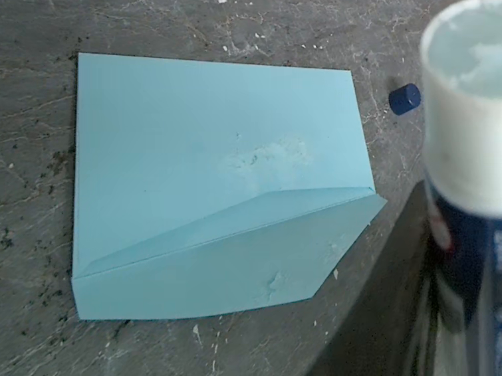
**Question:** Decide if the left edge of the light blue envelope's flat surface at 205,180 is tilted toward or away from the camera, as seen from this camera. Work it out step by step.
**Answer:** Normal (right, down, forward): [0.58, -0.27, -0.77]
Result: toward

